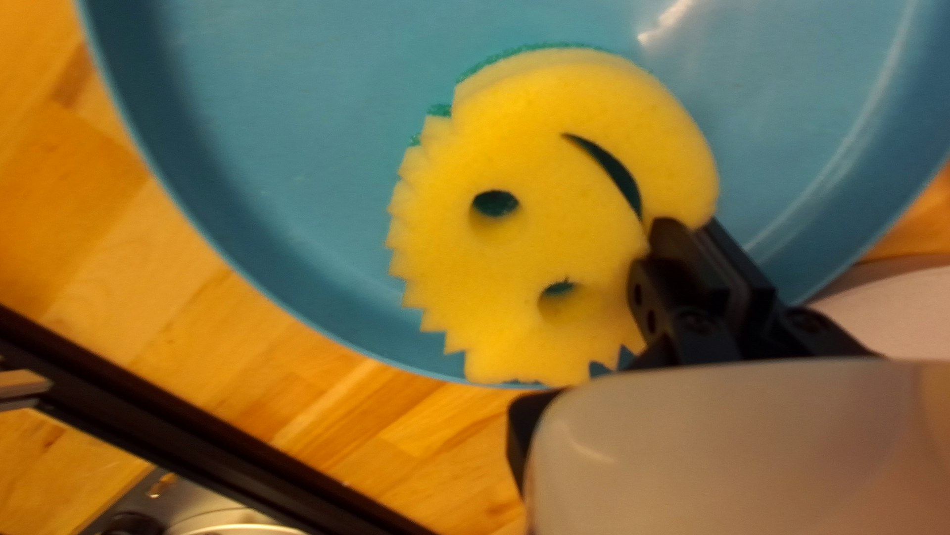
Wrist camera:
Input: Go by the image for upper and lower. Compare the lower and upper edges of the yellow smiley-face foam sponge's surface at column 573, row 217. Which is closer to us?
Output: the upper edge
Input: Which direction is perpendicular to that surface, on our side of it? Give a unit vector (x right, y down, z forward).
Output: x=-0.03, y=0.45, z=-0.89
